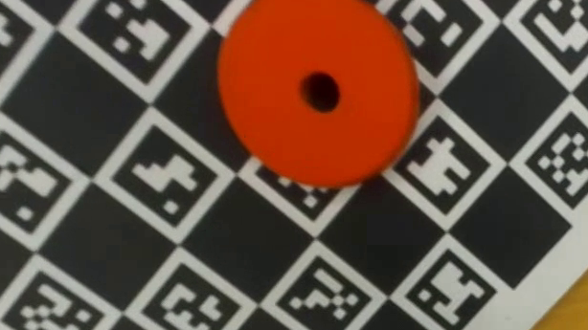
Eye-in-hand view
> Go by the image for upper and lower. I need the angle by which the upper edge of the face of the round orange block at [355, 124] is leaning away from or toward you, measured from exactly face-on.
toward by 1 deg
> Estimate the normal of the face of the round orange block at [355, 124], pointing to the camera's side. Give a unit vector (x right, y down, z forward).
x=-0.21, y=0.08, z=-0.97
